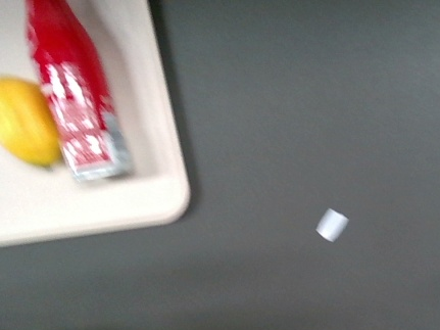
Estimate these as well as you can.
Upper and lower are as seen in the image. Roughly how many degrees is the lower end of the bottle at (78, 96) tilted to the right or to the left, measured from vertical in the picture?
18° right.
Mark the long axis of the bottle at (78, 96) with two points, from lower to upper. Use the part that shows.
(104, 177) and (46, 0)
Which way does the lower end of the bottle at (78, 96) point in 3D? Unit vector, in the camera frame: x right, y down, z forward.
x=0.21, y=0.98, z=0.01
